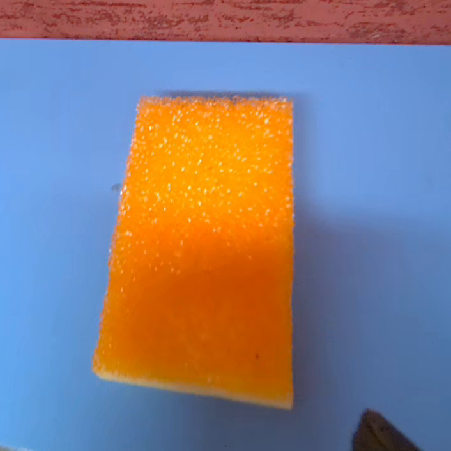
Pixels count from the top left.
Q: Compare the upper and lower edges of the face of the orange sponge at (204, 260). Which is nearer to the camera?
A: lower
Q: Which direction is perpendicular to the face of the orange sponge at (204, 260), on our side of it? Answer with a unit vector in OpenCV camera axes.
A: x=0.00, y=-0.43, z=-0.90
